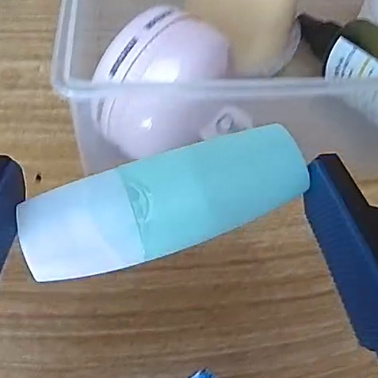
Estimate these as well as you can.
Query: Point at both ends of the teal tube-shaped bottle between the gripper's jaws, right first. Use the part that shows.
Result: 299,149 and 22,252
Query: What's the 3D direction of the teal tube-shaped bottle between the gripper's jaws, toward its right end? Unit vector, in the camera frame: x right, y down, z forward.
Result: x=0.91, y=-0.36, z=0.19
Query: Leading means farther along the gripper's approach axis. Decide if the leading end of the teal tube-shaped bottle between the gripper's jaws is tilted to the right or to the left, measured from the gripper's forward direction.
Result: Right.
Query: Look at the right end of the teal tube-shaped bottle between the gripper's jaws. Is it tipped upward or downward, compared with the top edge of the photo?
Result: Up.
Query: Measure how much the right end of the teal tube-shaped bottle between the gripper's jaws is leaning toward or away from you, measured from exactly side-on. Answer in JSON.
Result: {"direction": "away", "degrees": 8}
